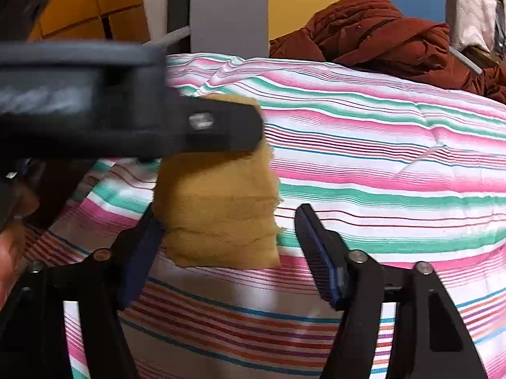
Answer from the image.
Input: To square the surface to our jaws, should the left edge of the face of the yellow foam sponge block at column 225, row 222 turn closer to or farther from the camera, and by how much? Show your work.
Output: Normal (right, down, forward): x=0.28, y=0.54, z=-0.80
Line between the fingertips: x=1.00, y=-0.01, z=0.10
Result: Turn it 12° farther from the camera
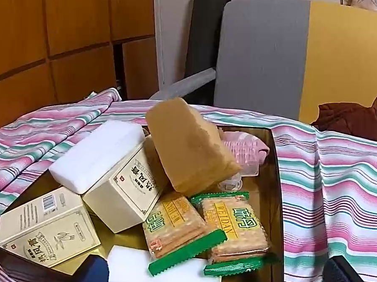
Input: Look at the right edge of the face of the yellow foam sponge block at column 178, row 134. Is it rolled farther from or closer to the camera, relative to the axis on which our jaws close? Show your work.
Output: Normal (right, down, forward): x=-0.32, y=-0.30, z=-0.90
Line between the fingertips: x=0.99, y=0.00, z=-0.10
Result: Closer
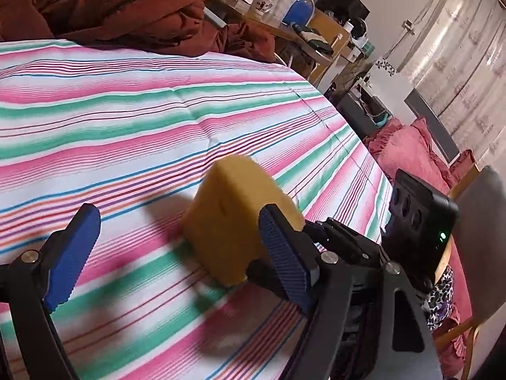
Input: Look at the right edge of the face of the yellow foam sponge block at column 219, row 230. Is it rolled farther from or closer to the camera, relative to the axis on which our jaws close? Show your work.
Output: Normal (right, down, forward): x=-0.52, y=0.27, z=-0.81
Line between the fingertips: x=0.95, y=-0.03, z=0.31
Result: Closer
